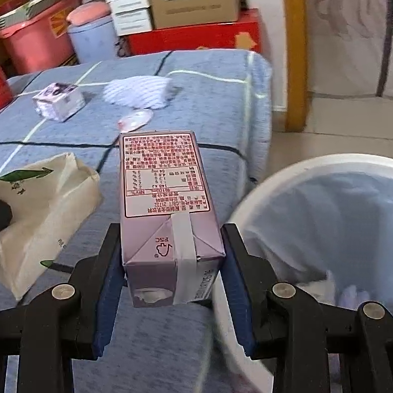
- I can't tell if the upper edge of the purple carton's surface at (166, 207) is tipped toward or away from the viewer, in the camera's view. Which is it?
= away
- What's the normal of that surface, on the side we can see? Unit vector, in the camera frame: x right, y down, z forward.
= [0.03, -0.60, -0.80]
